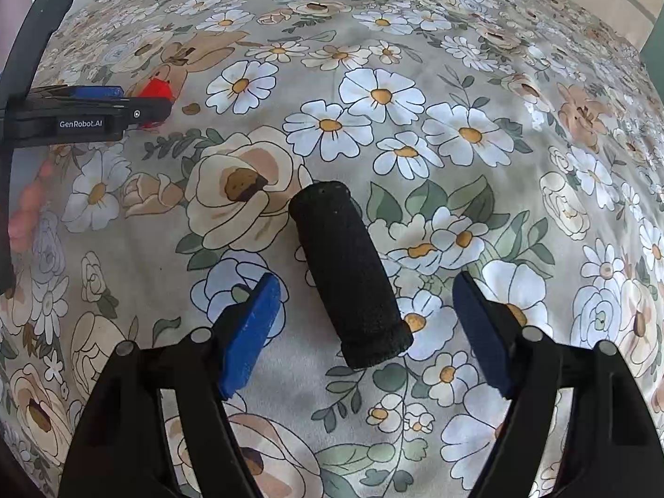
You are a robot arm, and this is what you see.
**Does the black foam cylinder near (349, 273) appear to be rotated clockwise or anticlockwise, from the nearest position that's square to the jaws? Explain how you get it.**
Ends: upper (317, 182); lower (383, 362)
Axis, lower to upper (right, down, forward): (-0.33, -0.93, 0.18)
Fingers: (0.11, -0.40, 0.91)
Result: anticlockwise

